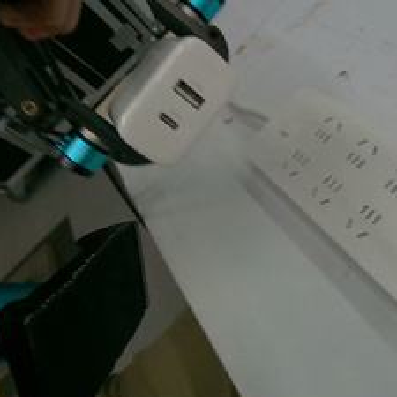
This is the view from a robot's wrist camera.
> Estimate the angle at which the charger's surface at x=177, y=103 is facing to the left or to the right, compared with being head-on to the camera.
to the right by 10 degrees
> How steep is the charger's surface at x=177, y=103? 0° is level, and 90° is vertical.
69 degrees
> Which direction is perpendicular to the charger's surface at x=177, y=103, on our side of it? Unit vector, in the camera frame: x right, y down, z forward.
[0.22, 0.29, -0.93]
